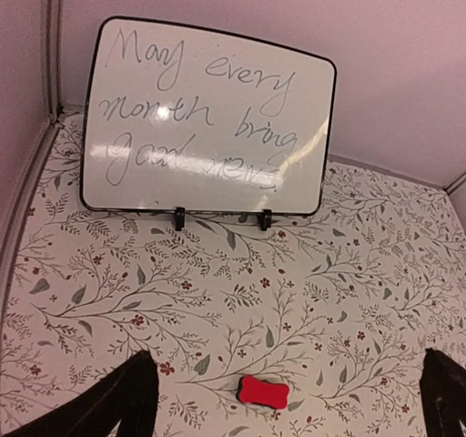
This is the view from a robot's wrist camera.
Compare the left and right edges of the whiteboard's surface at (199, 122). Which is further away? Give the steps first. Normal (right, down, forward): [0.29, 0.23, -0.93]
Result: the right edge
